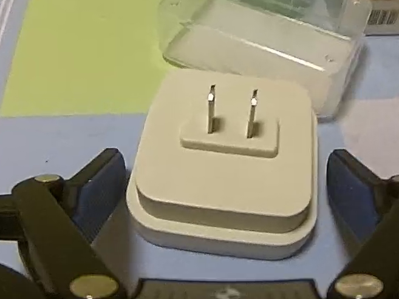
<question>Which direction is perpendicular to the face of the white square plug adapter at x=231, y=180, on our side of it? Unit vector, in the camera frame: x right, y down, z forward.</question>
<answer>x=-0.04, y=-0.51, z=-0.86</answer>
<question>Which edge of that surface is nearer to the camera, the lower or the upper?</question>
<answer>the lower edge</answer>
